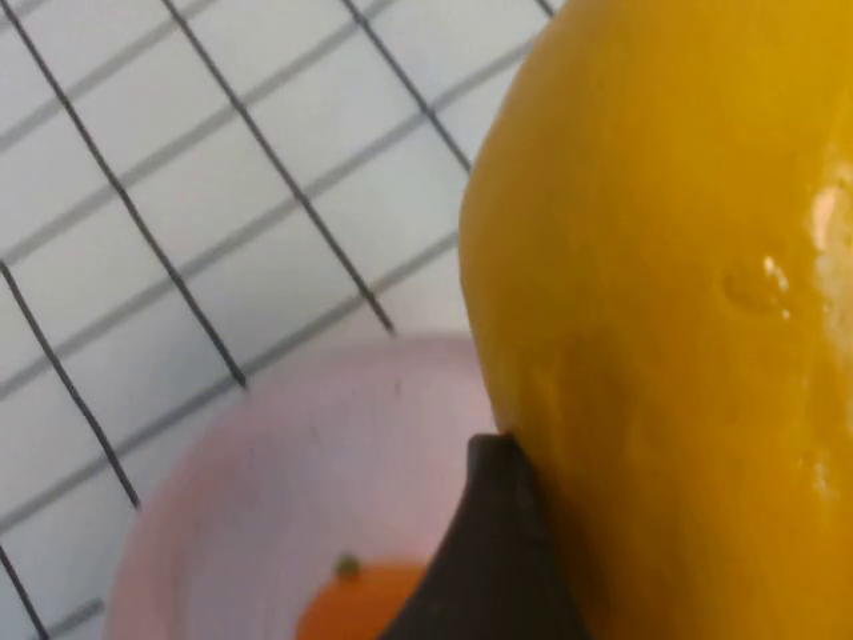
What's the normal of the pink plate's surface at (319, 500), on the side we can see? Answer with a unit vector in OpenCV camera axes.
(-0.15, -0.08, -0.98)
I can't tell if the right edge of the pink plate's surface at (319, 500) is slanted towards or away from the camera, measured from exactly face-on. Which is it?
towards the camera
